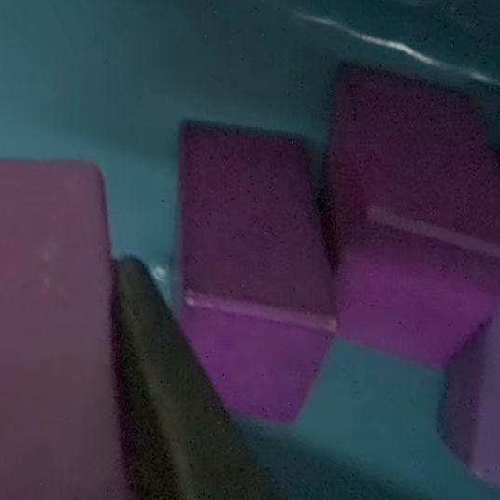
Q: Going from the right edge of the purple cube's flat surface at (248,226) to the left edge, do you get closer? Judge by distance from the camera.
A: yes
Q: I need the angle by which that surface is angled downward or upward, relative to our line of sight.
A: 31° up
